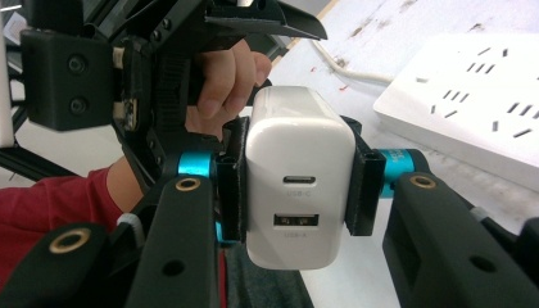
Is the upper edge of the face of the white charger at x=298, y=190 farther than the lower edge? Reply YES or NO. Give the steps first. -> Normal (right, down, forward): x=0.00, y=0.36, z=-0.93
Result: NO
